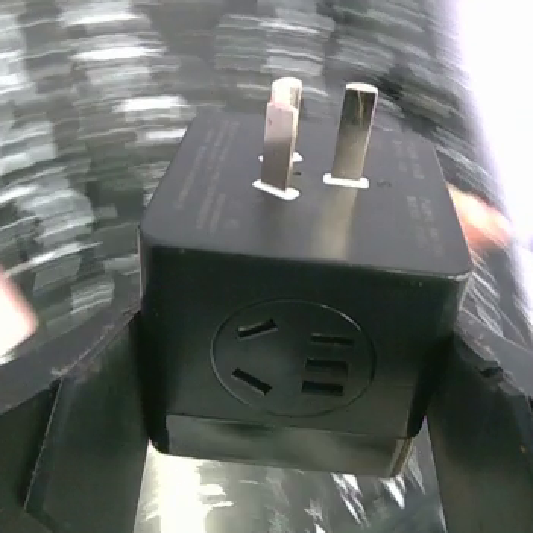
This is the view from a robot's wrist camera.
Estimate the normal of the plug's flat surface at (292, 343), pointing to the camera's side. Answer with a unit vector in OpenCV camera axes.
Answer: x=-0.09, y=0.58, z=-0.81
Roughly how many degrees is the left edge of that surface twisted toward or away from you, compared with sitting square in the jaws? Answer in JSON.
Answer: {"direction": "away", "degrees": 2}
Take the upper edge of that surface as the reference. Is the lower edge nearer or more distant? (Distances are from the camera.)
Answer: more distant
